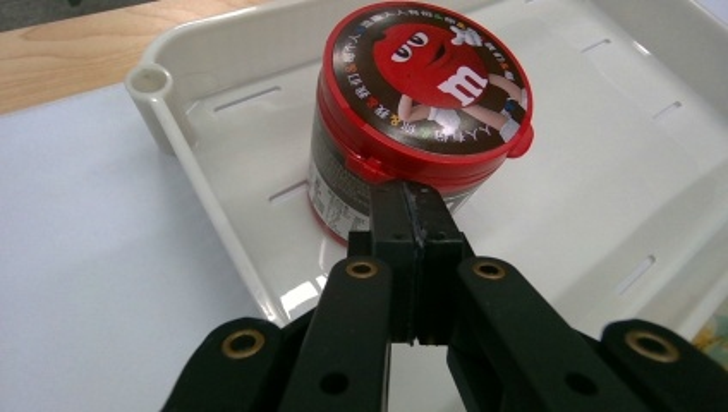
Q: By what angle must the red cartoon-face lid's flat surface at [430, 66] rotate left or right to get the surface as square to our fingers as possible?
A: Turn it left by 12°.
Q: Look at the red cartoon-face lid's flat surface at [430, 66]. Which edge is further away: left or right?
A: The right edge.
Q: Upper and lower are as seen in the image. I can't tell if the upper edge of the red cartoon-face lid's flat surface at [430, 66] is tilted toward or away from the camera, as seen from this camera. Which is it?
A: Away from the camera.
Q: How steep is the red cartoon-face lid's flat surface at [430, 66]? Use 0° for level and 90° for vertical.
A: 1°.
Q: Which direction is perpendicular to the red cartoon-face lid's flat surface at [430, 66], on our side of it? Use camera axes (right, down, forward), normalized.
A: [0.16, -0.41, -0.90]
